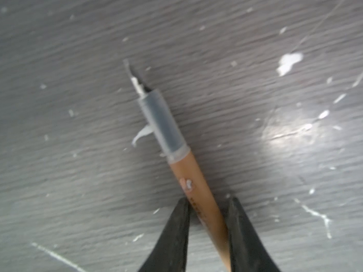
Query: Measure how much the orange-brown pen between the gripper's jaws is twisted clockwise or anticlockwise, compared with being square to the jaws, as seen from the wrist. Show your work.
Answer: Ends: upper (126,59); lower (236,264)
Axis, lower to upper (right, down, forward): (-0.49, -0.86, -0.16)
Fingers: (0.11, -0.56, 0.82)
Result: anticlockwise by 29 deg
